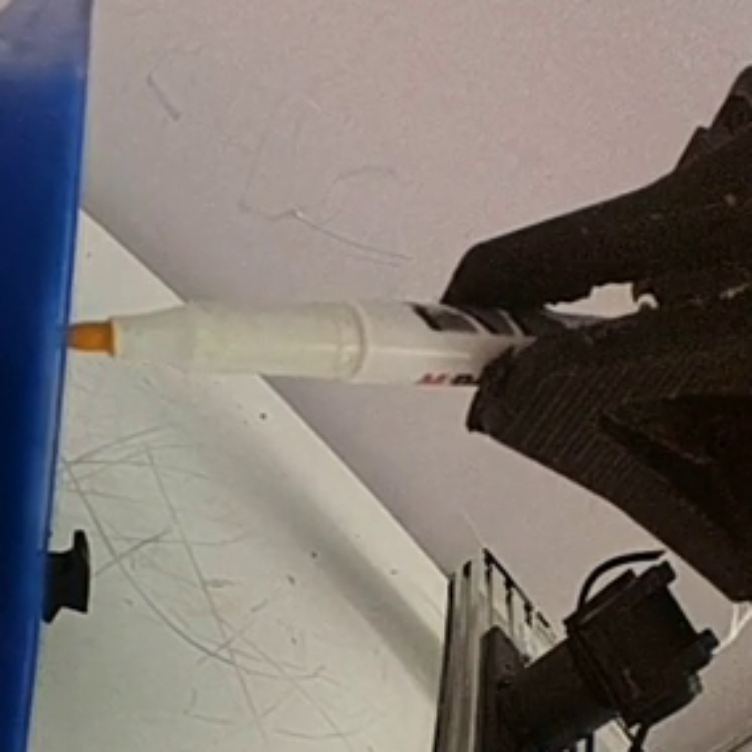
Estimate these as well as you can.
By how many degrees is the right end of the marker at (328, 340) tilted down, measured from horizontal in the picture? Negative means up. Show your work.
Ends: right (586, 345); left (70, 347)
Result: 0
